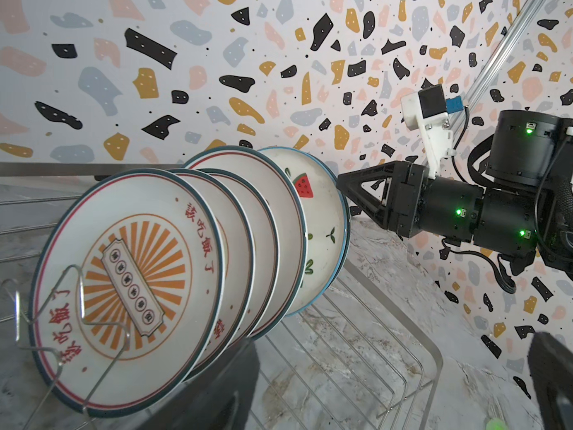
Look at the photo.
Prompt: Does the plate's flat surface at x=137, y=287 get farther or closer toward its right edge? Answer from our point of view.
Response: closer

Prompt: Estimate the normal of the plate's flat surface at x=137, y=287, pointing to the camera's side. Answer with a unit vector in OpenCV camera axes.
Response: [-0.48, -0.14, -0.87]

